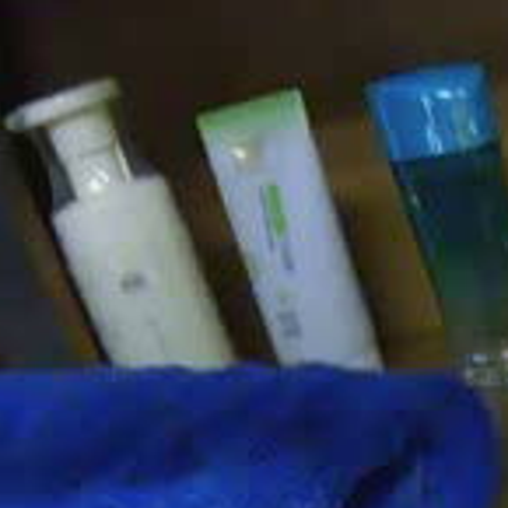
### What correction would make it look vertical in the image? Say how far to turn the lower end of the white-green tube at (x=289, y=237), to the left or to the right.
Turn it to the left by 18°

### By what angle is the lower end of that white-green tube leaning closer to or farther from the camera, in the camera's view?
Farther from the camera by 2°

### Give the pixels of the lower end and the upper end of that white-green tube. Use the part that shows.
(x=336, y=379) and (x=247, y=99)

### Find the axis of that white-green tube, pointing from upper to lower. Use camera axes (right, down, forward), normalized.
(0.31, 0.95, 0.04)

